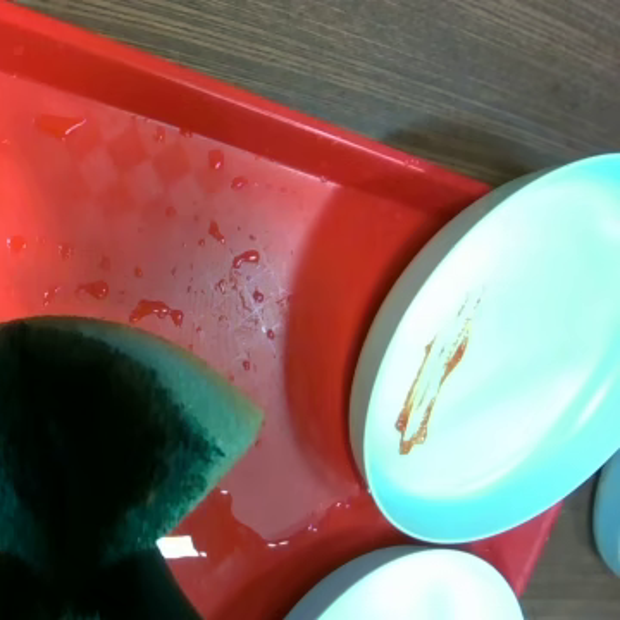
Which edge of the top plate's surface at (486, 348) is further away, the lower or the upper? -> Lower.
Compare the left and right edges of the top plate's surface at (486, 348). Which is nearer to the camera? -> Left.
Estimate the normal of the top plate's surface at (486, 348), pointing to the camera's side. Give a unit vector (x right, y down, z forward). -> (0.63, 0.32, -0.71)
